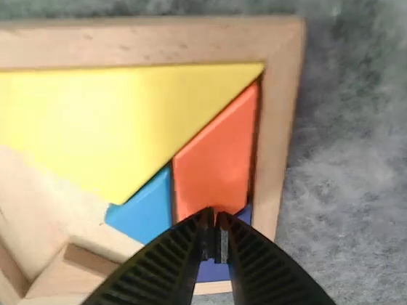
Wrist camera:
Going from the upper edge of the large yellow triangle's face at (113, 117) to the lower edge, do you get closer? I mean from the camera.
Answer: no
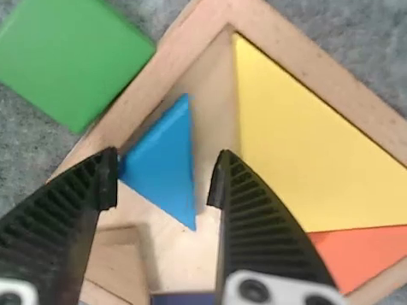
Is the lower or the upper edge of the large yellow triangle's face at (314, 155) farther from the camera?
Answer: the lower edge
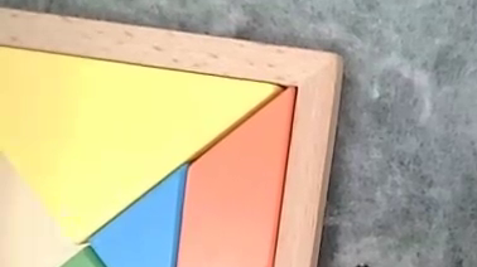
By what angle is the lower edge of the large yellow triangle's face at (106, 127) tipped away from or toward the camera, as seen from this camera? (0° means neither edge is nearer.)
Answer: 5 degrees toward the camera
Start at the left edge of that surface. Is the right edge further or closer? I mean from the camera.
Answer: closer
